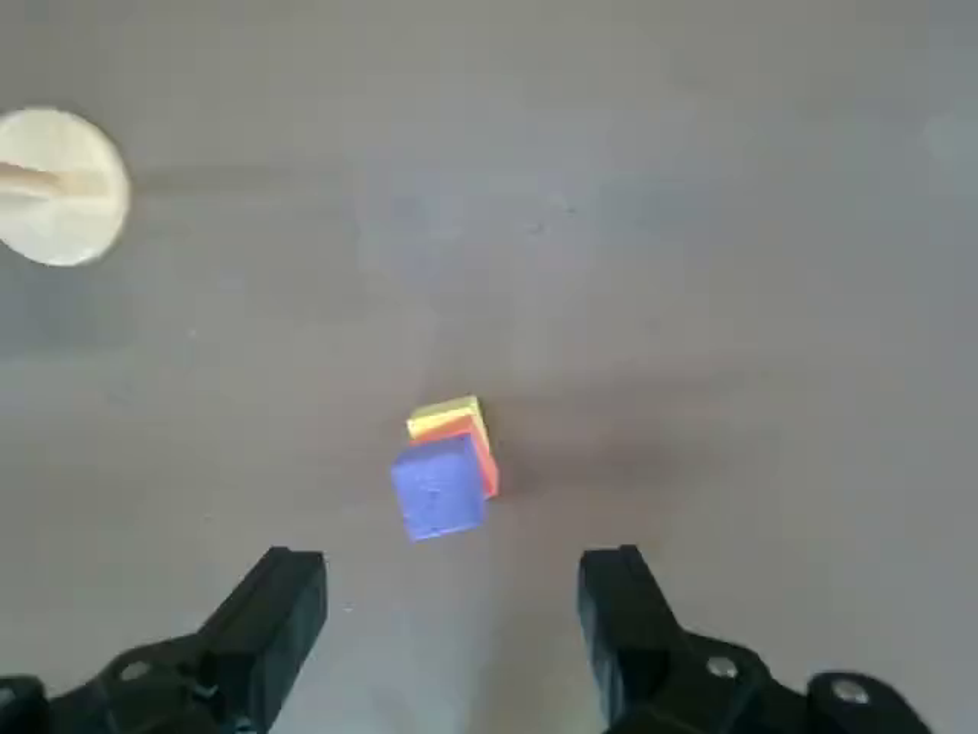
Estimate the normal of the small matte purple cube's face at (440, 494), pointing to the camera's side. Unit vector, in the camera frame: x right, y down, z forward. x=-0.11, y=0.11, z=-0.99
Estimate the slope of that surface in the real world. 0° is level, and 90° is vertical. 5°
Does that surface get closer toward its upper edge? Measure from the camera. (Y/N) Y
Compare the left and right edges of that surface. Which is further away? The left edge
